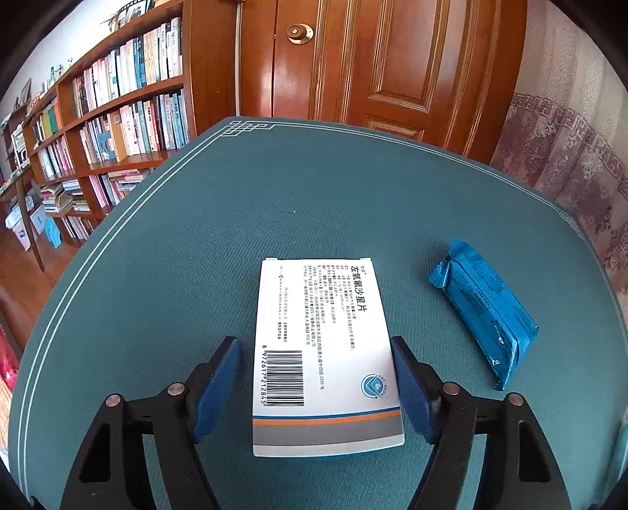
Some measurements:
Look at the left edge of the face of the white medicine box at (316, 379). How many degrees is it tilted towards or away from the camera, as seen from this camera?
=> 2 degrees towards the camera
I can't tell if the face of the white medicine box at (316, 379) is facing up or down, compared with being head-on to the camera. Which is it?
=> up
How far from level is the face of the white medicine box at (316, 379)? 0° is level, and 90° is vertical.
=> 3 degrees
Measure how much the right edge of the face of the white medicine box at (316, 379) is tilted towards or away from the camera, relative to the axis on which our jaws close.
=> 1 degree away from the camera
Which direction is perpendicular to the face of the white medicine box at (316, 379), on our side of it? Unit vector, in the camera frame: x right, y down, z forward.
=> [0.02, -0.62, -0.78]
